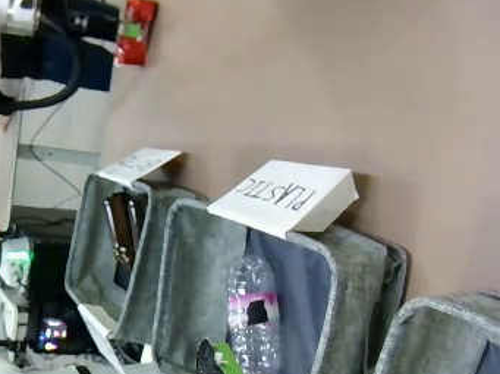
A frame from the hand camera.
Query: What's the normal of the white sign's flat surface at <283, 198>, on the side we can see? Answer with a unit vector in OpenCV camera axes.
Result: [-0.38, -0.82, -0.42]
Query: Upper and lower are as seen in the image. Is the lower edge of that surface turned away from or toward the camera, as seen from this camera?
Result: Toward
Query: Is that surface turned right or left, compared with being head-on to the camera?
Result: Left
